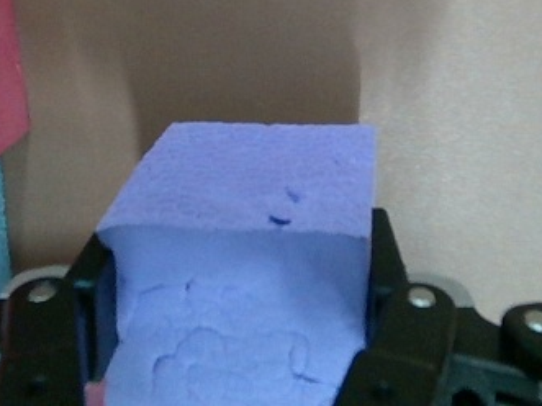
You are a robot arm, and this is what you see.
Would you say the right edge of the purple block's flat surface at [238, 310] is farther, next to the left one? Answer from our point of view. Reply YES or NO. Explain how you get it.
Normal (right, down, forward): x=-0.12, y=0.36, z=-0.92
Result: NO
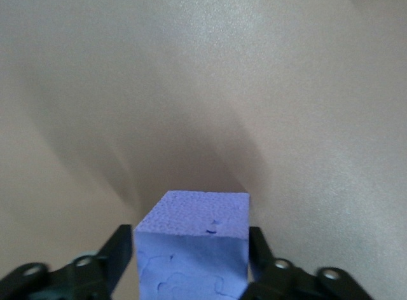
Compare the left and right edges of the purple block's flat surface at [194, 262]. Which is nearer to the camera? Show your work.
Normal (right, down, forward): x=-0.16, y=0.20, z=-0.97
Result: right
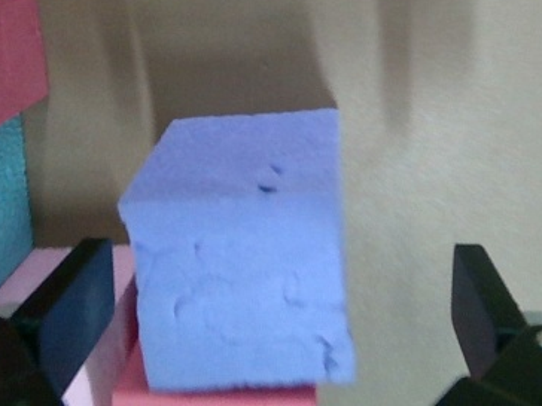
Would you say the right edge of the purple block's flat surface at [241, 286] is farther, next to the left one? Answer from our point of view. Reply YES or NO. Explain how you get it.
Normal (right, down, forward): x=-0.09, y=0.51, z=-0.86
Result: NO
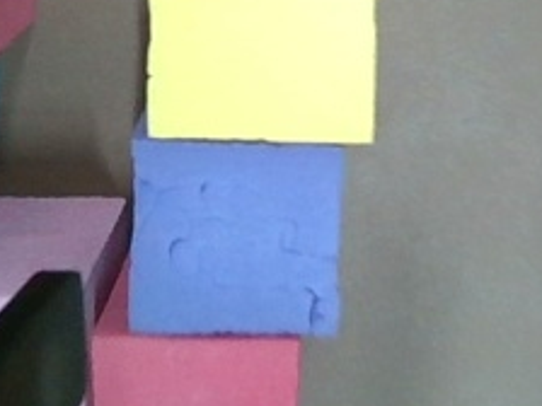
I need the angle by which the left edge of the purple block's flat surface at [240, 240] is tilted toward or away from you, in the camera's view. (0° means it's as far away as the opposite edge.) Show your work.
Normal (right, down, forward): x=-0.06, y=0.35, z=-0.94
Result: 5° away
